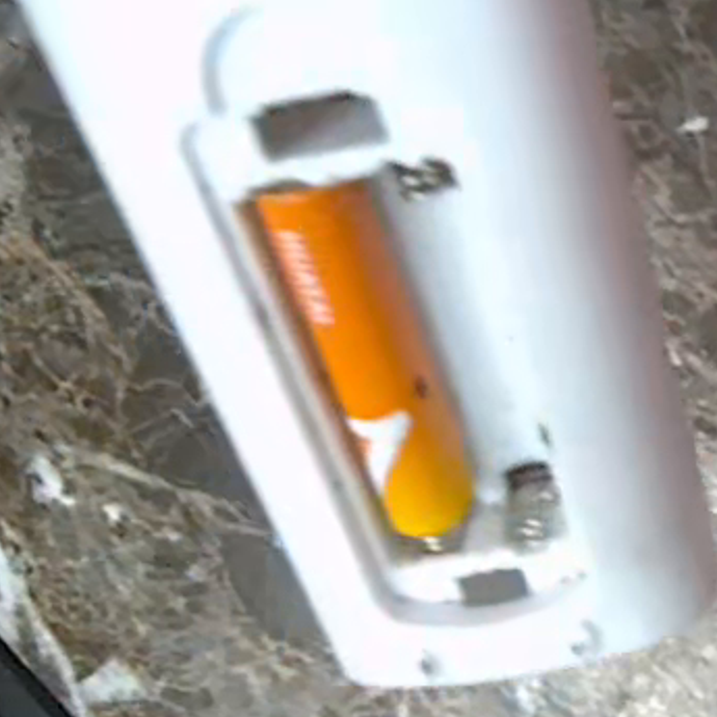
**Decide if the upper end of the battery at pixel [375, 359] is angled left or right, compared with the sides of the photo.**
left

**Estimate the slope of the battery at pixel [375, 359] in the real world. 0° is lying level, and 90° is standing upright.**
38°

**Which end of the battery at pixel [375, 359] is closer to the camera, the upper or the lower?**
the upper end

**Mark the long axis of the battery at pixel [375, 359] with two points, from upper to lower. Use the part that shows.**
[302, 176] and [446, 537]

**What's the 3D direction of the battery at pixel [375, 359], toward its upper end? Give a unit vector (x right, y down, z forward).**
(-0.33, -0.79, -0.51)

